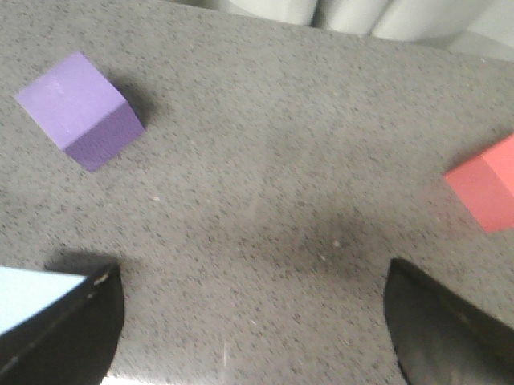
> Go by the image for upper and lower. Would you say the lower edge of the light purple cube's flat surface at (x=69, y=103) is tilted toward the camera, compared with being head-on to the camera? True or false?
true
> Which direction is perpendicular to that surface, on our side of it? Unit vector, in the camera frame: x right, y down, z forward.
[0.05, -0.23, -0.97]
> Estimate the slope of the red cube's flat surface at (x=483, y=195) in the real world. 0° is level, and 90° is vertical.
90 degrees
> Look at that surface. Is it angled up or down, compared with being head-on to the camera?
down
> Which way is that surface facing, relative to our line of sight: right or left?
left
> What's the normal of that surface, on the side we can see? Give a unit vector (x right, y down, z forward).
[-0.84, 0.51, -0.17]
